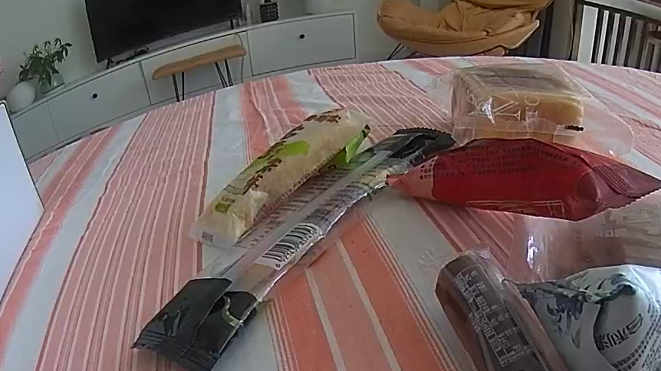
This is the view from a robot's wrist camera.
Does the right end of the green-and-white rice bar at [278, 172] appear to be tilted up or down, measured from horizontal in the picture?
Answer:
Up
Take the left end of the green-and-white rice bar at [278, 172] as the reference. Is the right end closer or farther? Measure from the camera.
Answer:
Farther
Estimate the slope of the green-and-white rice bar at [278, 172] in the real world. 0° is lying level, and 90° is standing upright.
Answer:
17°
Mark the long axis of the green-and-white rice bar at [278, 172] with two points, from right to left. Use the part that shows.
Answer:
[360, 112] and [201, 239]
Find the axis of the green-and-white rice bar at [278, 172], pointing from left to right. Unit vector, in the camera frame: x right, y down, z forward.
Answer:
[0.71, -0.60, 0.36]
